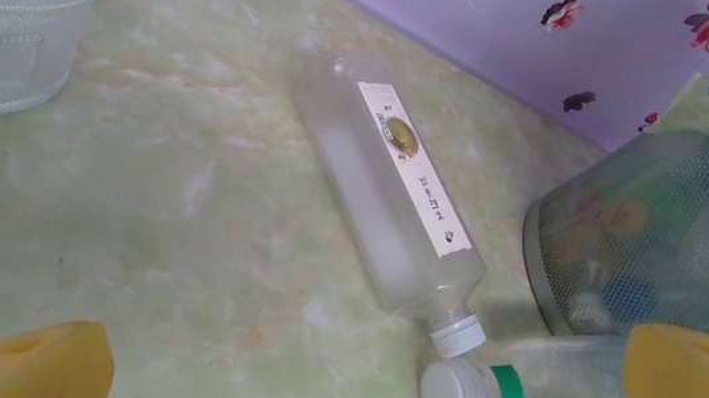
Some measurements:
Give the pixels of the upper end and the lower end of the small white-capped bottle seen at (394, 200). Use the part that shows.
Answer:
(335, 53) and (456, 355)
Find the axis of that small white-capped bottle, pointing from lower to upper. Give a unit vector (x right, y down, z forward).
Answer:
[-0.34, -0.91, 0.23]
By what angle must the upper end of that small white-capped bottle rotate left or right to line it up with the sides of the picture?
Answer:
turn it 22 degrees right
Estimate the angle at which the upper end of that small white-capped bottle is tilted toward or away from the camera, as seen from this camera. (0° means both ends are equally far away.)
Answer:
13 degrees away
